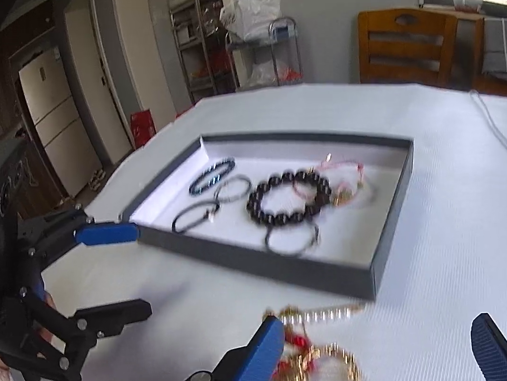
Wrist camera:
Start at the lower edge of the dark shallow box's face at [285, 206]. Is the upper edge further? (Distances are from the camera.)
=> yes
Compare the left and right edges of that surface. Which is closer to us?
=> right
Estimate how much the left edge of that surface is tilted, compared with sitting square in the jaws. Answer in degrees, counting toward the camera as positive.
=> -2
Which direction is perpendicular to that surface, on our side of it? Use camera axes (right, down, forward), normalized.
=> x=-0.31, y=-0.78, z=-0.54
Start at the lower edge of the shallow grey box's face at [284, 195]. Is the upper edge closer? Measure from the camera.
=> no
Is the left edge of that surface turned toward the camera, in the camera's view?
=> no
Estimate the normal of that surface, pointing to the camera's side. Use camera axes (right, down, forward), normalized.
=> x=-0.31, y=-0.78, z=-0.54
